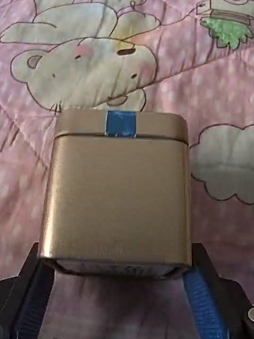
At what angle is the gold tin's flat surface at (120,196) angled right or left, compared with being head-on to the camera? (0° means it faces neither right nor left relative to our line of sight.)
2° left.
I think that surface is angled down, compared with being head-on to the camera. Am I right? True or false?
False.
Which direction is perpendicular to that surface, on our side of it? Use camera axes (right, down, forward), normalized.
x=-0.02, y=-0.39, z=-0.92
